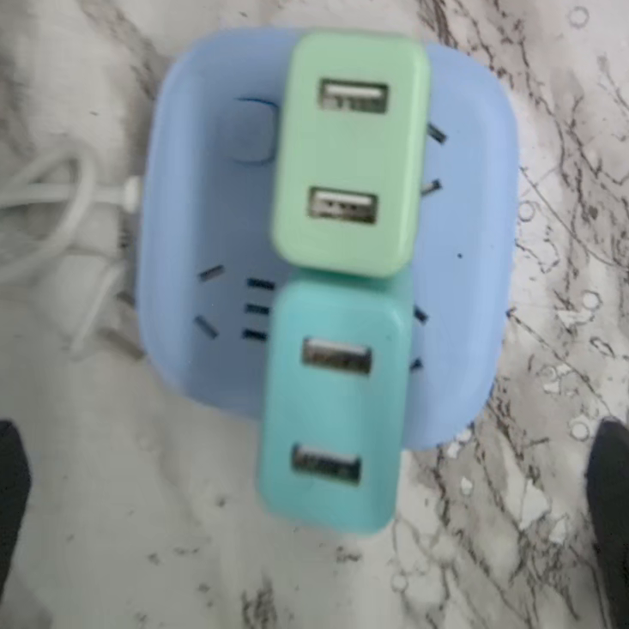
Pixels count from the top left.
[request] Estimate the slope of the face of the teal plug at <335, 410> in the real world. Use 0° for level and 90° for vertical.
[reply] 3 degrees
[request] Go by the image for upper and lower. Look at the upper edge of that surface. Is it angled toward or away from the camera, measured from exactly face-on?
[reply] toward
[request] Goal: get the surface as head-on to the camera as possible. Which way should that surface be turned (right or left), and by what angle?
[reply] turn it right by 6 degrees
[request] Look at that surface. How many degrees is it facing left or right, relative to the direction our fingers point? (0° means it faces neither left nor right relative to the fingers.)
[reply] left by 11 degrees
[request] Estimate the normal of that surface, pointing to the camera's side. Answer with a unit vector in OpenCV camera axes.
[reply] [-0.13, 0.28, -0.95]
